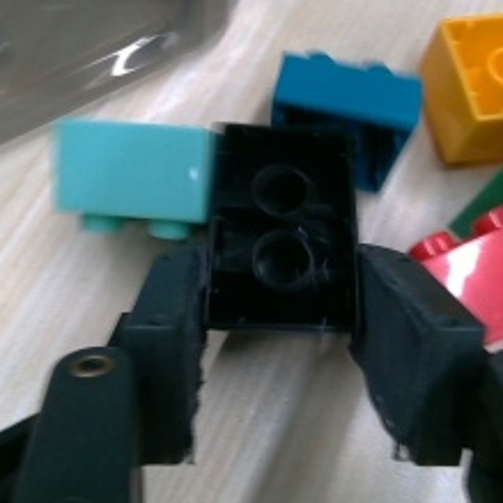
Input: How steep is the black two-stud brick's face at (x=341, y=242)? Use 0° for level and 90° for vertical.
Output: 10°
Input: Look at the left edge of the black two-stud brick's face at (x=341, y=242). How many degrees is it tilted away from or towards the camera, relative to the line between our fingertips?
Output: Towards by 1°
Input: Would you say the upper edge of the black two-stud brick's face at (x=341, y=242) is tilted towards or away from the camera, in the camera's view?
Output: Away
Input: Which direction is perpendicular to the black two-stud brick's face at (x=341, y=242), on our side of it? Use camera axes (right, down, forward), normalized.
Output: (0.04, -0.19, -0.98)
